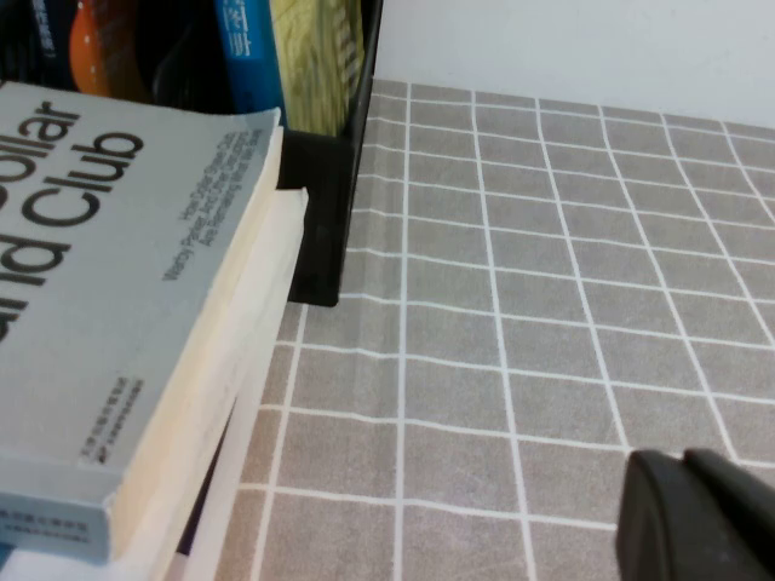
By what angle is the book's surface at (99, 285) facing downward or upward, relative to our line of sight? 50° up
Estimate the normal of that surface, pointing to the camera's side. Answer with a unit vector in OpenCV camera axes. (0.13, -0.76, -0.64)
